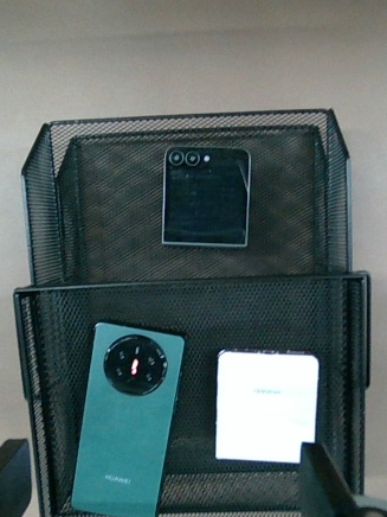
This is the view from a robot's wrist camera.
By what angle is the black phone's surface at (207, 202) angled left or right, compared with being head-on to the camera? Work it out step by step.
Normal (right, down, forward): (-0.04, 0.05, -1.00)
Result: Left by 1 degree.

